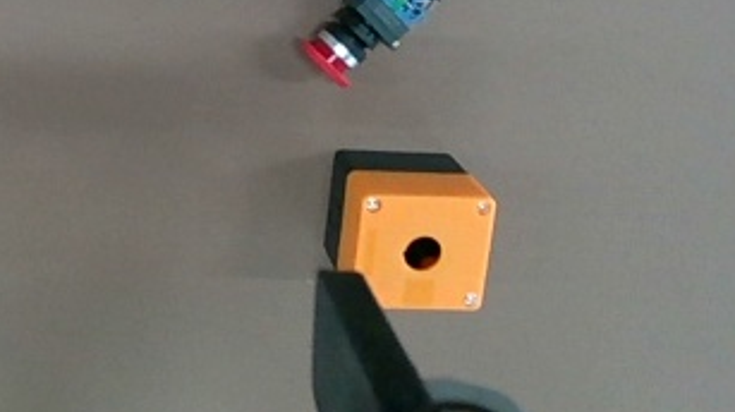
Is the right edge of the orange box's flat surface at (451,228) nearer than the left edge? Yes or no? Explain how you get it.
Normal (right, down, forward): (0.26, 0.47, -0.85)
Result: no
